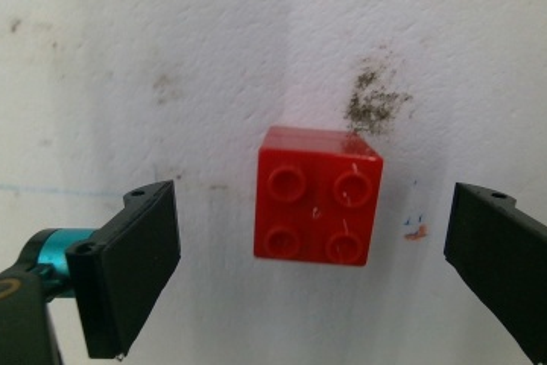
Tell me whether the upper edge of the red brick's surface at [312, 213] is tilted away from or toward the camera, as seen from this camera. toward the camera
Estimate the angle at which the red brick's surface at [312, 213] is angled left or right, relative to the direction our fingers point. 0°
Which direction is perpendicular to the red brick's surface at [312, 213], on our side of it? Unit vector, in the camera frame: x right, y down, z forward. (-0.02, 0.22, -0.98)
